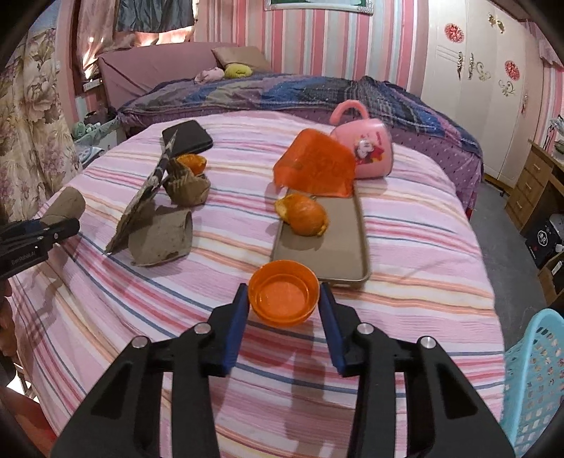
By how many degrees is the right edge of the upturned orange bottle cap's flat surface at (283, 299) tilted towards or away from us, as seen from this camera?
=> towards by 2 degrees
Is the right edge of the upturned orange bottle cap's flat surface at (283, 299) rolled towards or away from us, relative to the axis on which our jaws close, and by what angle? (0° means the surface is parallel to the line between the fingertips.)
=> towards by 2 degrees
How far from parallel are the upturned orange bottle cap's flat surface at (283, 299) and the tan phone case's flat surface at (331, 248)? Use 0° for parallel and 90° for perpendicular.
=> 5 degrees
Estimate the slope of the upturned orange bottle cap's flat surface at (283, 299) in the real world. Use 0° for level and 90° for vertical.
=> 4 degrees
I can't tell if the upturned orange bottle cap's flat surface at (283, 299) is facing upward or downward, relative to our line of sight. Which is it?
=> up
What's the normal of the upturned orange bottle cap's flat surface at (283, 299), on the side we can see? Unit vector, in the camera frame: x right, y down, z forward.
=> x=-0.04, y=-0.67, z=-0.74
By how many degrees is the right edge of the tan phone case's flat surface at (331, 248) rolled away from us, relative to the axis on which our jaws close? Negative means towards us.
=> -1
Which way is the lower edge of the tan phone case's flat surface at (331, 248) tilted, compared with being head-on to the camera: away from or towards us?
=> towards
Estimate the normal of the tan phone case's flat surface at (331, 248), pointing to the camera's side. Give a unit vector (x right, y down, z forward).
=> x=-0.01, y=-0.73, z=-0.68
